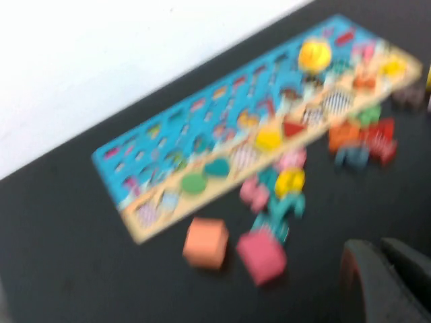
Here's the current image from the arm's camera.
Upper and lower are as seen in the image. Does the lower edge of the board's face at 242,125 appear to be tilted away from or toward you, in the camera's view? Toward
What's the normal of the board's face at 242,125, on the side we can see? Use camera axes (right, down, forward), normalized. [-0.22, -0.62, -0.76]
